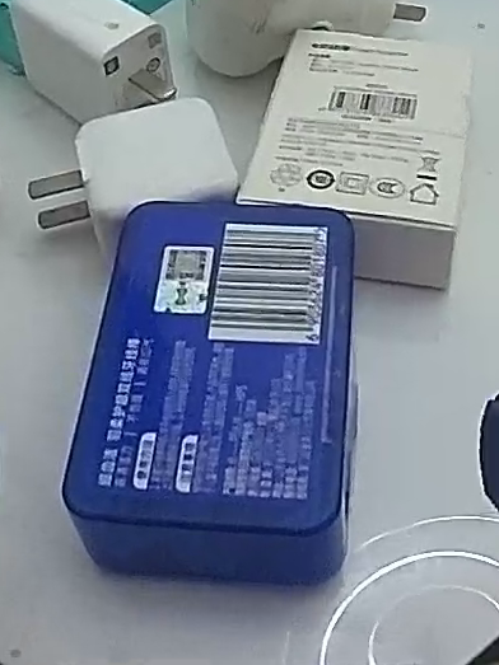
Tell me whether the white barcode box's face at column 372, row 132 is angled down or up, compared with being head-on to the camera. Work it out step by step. Normal (right, down, forward): (-0.08, -0.58, -0.81)
Result: up
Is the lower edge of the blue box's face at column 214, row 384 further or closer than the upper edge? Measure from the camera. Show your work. Normal (right, down, forward): (-0.08, -0.59, -0.81)
Result: closer
